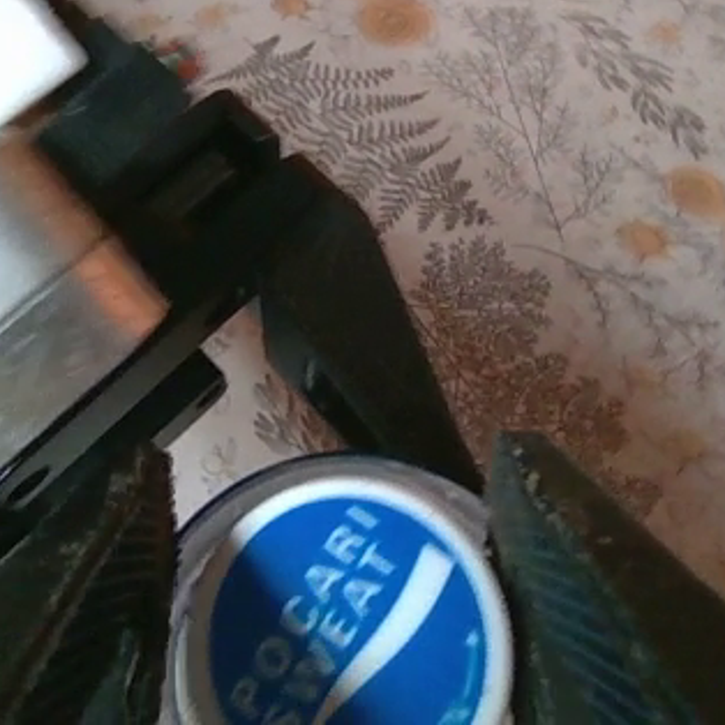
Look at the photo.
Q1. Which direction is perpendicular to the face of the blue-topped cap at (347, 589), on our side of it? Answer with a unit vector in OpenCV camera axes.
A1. [-0.01, -0.11, -0.99]

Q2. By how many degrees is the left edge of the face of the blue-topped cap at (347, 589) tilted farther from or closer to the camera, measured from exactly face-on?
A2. 2 deg farther from the camera.

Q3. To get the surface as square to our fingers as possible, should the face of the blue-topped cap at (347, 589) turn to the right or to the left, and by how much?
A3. Turn it 4 deg to the right.

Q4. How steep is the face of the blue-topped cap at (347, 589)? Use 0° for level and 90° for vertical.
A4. 20 deg.

